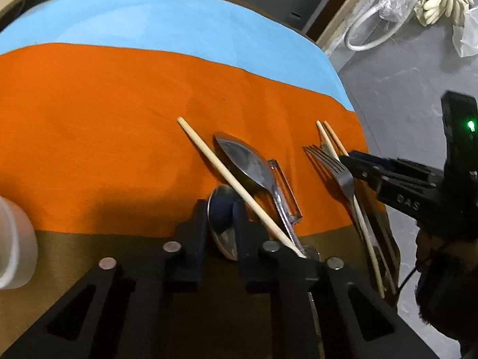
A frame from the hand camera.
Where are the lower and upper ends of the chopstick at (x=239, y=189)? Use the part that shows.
(x=302, y=259) and (x=178, y=118)
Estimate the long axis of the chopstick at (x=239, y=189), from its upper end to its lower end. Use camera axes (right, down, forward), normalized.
[0.66, 0.75, -0.09]
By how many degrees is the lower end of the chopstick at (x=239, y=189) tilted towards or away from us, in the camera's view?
4° towards us.
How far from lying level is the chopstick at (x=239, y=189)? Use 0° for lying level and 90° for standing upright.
7°.
